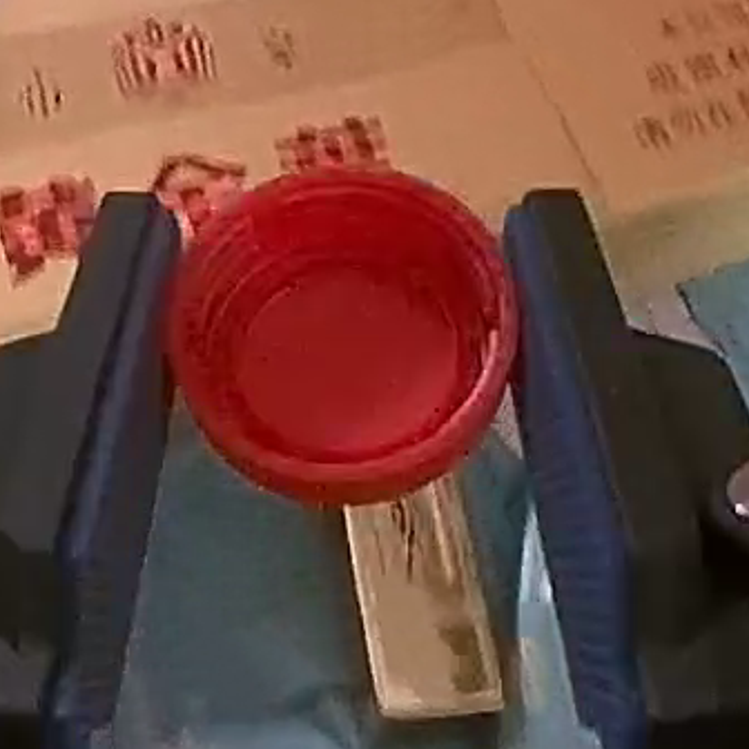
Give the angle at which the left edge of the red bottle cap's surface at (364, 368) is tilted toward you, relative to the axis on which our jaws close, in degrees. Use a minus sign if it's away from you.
5
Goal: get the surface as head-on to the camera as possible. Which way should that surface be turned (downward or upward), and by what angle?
Turn it down by 14 degrees.
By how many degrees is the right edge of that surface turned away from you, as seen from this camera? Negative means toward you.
7
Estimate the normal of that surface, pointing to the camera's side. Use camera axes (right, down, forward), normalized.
[0.12, -0.23, -0.96]
